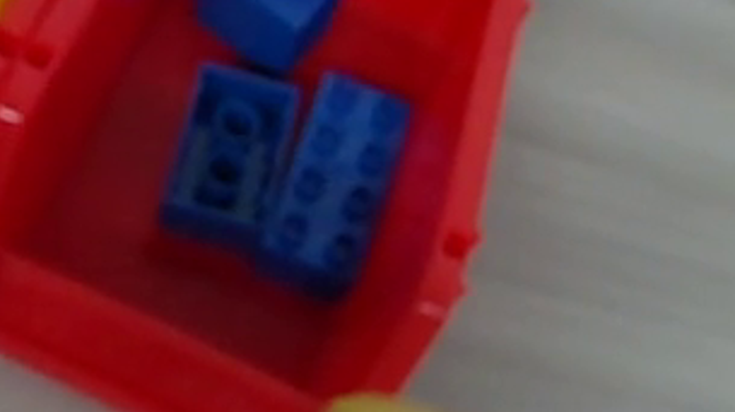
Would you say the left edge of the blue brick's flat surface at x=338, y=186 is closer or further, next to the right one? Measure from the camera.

Closer

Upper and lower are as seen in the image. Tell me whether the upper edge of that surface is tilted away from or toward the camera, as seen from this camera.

Away

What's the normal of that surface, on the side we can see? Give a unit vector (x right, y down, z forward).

x=0.35, y=-0.33, z=-0.88

